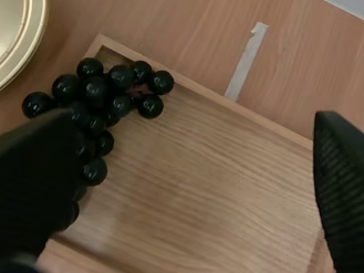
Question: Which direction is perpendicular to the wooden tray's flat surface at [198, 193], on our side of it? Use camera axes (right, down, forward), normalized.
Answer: (0.09, -0.11, -0.99)

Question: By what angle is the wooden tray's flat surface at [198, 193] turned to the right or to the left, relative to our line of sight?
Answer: 7 degrees right

